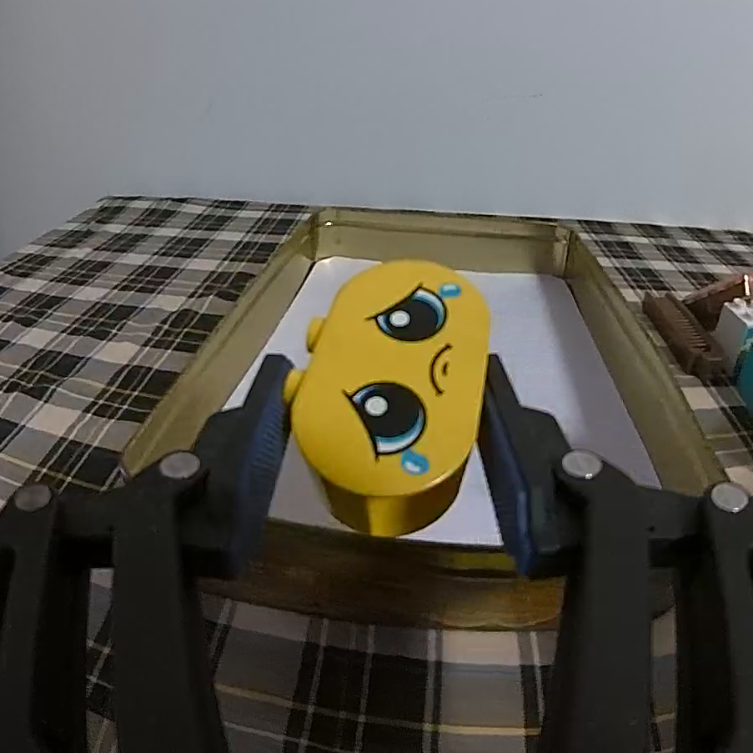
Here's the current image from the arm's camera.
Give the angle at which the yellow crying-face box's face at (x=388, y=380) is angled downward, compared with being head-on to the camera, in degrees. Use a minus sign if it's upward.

-33

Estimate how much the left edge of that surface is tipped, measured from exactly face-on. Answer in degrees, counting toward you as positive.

2

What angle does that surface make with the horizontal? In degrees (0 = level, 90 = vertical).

21°

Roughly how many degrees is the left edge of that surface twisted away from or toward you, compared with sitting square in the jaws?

0°

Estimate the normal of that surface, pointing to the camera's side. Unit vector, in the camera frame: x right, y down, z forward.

(0.01, -0.55, -0.84)

